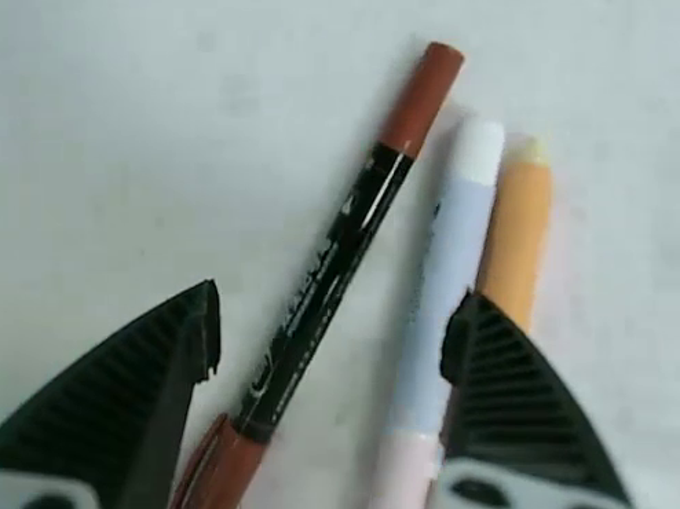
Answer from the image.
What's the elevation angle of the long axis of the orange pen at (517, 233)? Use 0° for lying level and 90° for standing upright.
3°
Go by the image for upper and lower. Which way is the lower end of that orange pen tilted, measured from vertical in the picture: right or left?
left
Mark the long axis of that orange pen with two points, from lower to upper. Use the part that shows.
(500, 326) and (535, 139)
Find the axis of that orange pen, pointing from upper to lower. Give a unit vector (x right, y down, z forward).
[-0.18, 0.98, 0.08]
